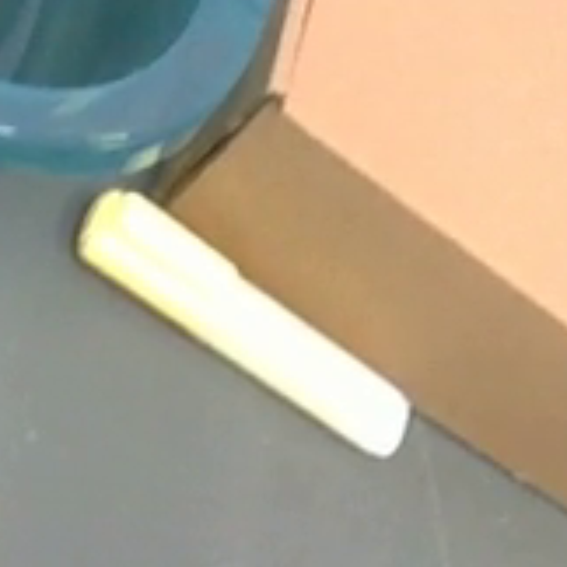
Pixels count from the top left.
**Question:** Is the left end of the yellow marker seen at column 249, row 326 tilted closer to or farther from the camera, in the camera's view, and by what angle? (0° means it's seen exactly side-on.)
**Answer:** closer to the camera by 23°

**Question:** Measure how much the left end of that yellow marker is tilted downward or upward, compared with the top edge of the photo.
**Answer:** upward by 36°

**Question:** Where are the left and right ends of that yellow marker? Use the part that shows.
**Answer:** column 89, row 209 and column 403, row 439

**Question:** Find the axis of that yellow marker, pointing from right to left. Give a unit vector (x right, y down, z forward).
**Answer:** x=-0.74, y=-0.54, z=-0.39

